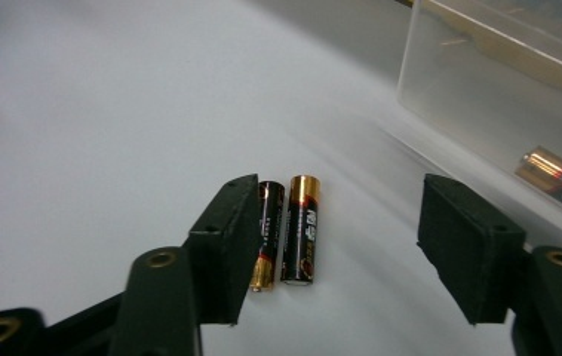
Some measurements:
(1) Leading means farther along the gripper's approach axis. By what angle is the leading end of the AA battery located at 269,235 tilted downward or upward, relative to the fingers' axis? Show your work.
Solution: Ends: upper 273,181; lower 265,291
Axis, lower to upper (right, down, forward): (0.06, -0.92, 0.38)
Fingers: (0.09, -0.30, 0.95)
Result: 50° upward.
